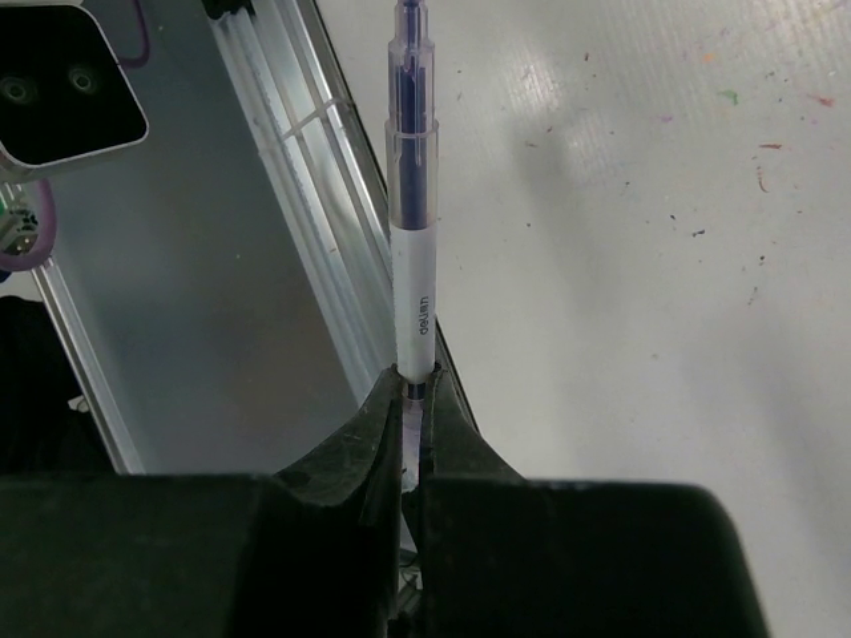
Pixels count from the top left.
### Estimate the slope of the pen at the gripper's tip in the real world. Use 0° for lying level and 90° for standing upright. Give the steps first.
Ends: upper (407,0); lower (416,398)
Axis, lower to upper (right, down, forward): x=0.00, y=-0.73, z=-0.68
Up: x=-0.52, y=0.25, z=-0.81
Result: 22°

